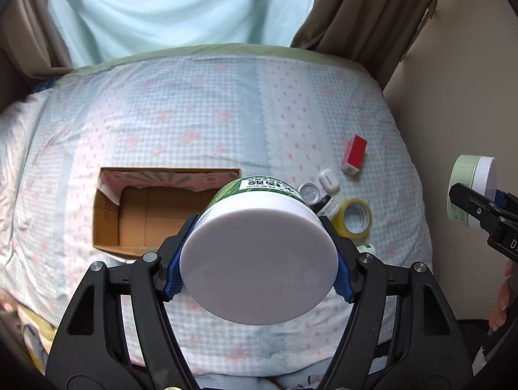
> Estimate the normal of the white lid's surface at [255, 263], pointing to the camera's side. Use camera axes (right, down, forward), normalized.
x=0.02, y=0.23, z=-0.97
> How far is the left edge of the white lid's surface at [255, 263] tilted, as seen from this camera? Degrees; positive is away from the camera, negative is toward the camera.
-1
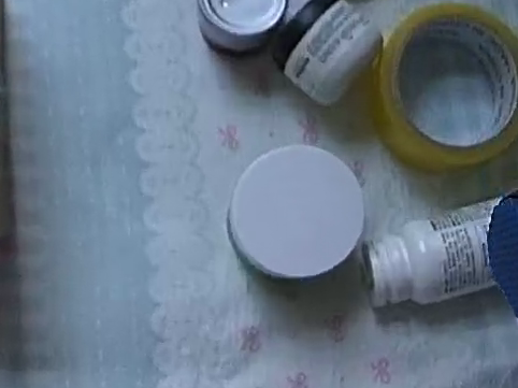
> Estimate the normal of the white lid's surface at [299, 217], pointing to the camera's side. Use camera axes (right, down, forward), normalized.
x=0.07, y=-0.13, z=-0.99
